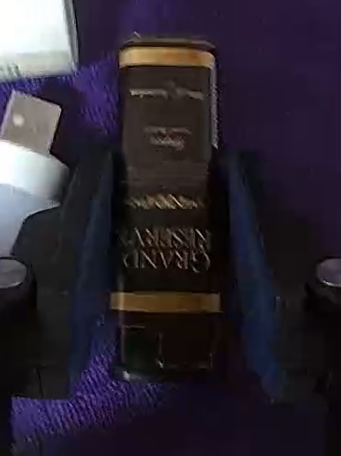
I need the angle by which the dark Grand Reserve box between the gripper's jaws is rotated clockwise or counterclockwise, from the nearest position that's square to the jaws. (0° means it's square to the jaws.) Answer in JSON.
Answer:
{"direction": "CCW", "degrees": 3}
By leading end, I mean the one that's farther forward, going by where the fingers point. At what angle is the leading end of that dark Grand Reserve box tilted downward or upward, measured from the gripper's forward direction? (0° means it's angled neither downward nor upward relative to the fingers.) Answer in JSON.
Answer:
{"direction": "up", "degrees": 49}
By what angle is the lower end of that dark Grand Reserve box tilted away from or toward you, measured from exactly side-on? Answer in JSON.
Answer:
{"direction": "toward", "degrees": 8}
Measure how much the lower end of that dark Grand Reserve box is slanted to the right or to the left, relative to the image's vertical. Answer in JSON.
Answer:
{"direction": "right", "degrees": 2}
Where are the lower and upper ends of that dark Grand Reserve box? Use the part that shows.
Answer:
(174,381) and (161,36)
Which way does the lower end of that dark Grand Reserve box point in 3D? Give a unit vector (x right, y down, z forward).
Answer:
x=0.04, y=1.00, z=-0.09
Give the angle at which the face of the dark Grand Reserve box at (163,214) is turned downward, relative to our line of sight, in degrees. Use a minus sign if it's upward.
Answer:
-7
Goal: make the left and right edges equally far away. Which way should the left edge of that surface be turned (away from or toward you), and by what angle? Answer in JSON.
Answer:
{"turn": "away", "degrees": 2}
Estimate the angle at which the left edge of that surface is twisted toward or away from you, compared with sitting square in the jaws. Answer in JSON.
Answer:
{"direction": "toward", "degrees": 1}
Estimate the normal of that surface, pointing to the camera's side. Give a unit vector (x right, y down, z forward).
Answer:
x=0.04, y=-0.09, z=-0.99
